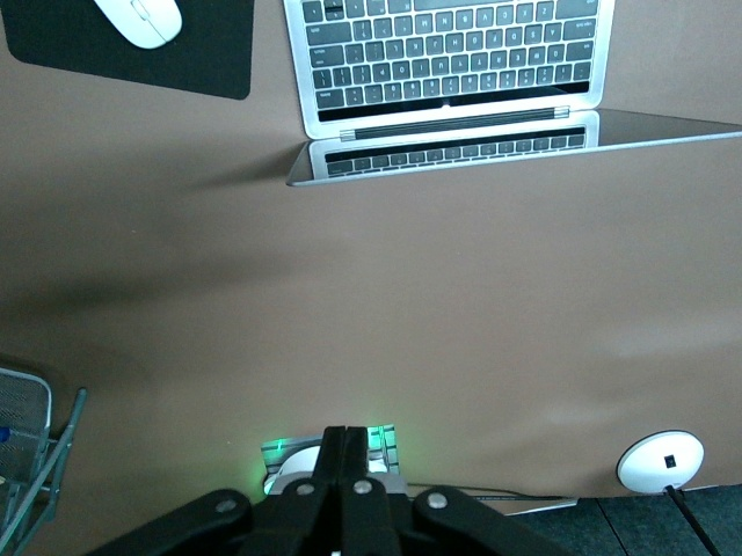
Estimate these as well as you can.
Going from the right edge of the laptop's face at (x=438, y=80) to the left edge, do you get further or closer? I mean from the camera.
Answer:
closer
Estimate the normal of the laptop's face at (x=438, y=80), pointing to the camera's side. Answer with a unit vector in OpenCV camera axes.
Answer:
(0.09, 0.47, -0.88)
